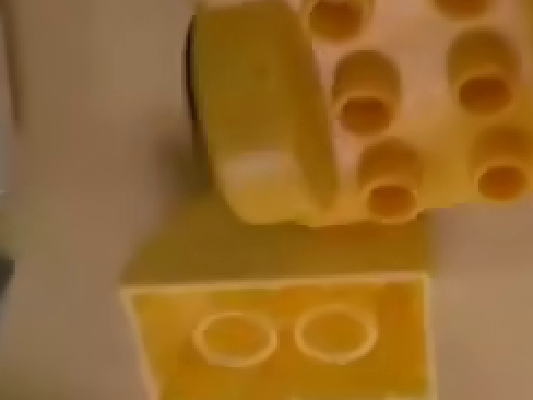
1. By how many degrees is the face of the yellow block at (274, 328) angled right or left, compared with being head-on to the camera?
4 degrees left
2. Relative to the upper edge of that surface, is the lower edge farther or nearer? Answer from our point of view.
farther
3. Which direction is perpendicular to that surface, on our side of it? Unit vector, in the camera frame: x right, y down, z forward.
(-0.06, 0.71, -0.70)
